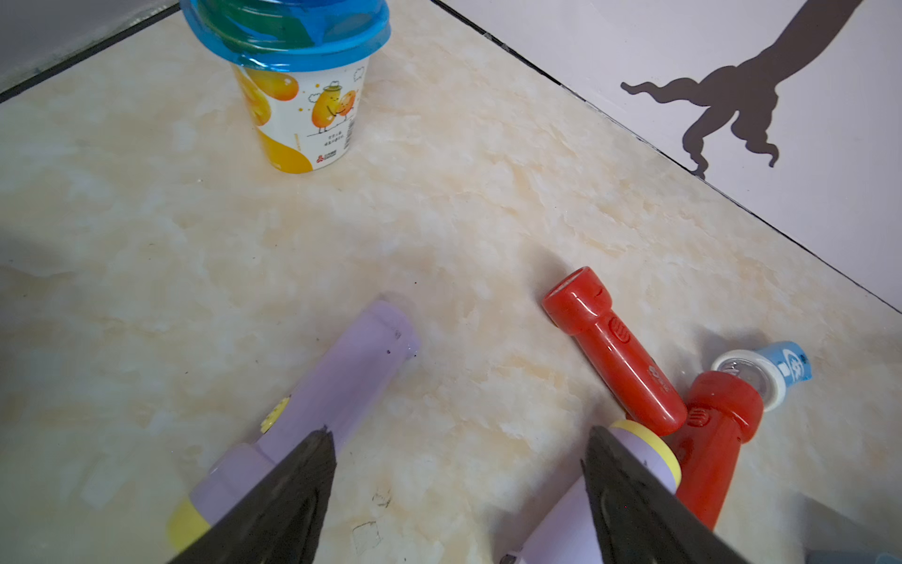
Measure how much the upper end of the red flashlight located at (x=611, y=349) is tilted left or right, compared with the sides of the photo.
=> left by 36°
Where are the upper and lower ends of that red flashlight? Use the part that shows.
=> (x=561, y=281) and (x=672, y=433)
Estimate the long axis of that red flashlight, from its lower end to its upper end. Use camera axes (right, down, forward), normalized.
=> [-0.59, -0.80, 0.07]
